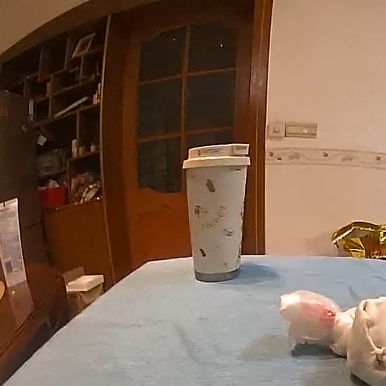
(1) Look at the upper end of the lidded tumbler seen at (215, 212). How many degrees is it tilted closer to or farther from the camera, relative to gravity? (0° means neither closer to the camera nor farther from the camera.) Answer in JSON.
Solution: {"direction": "closer", "degrees": 5}
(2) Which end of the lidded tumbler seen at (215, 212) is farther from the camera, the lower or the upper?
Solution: lower
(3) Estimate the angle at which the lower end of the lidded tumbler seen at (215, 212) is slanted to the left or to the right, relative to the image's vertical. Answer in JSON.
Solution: {"direction": "none", "degrees": 0}
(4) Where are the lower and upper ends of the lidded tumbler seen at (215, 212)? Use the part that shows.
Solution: (217, 282) and (216, 144)
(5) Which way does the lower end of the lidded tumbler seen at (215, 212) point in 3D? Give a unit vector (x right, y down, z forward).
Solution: [0.05, 0.99, 0.12]
